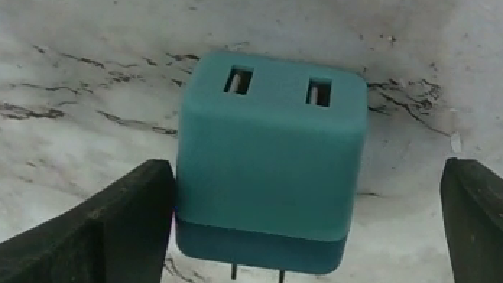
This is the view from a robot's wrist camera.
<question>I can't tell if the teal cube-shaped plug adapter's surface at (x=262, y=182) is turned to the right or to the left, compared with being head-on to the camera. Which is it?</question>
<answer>To the left</answer>
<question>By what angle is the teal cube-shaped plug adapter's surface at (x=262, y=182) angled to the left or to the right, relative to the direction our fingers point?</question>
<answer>To the left by 3°</answer>
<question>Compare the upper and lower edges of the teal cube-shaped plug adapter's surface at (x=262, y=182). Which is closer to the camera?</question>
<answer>The upper edge</answer>
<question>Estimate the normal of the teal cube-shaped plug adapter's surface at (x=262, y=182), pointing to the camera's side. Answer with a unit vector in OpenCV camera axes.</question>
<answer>[-0.16, 0.42, -0.89]</answer>
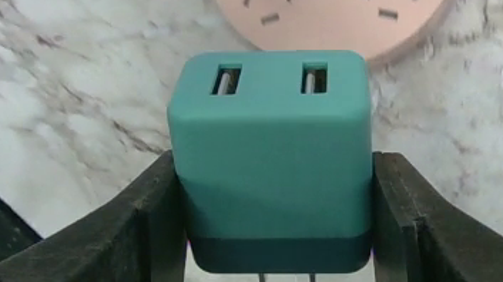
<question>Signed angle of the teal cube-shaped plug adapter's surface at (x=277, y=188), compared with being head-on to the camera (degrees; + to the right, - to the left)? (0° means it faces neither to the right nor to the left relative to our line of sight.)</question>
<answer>-3</answer>
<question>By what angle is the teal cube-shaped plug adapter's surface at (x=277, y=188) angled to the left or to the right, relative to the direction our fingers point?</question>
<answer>0°</answer>
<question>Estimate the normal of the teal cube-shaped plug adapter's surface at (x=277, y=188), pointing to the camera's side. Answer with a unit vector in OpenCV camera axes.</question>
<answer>[-0.08, 0.52, -0.85]</answer>
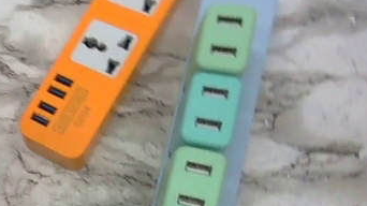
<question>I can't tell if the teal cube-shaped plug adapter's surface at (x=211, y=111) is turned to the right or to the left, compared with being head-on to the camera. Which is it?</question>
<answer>To the right</answer>
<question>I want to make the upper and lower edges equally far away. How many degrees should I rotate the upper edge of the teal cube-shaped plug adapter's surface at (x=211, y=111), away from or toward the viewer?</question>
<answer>Turn it toward the viewer by 21°</answer>
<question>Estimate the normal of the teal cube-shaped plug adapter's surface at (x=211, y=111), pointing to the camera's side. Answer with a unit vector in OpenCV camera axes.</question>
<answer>[0.14, -0.36, -0.92]</answer>
